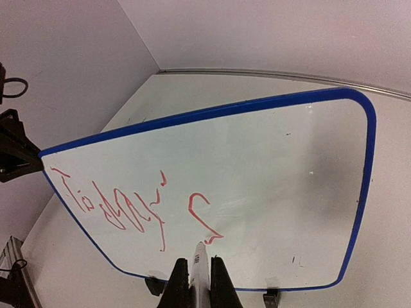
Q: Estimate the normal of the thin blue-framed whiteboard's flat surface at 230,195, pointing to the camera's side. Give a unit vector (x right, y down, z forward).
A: (-0.25, 0.51, -0.82)
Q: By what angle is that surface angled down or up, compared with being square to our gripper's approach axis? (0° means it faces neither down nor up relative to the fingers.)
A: down by 6°
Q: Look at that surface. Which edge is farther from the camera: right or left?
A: left
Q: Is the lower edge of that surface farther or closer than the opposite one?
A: farther
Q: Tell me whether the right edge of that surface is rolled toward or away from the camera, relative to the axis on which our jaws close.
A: toward
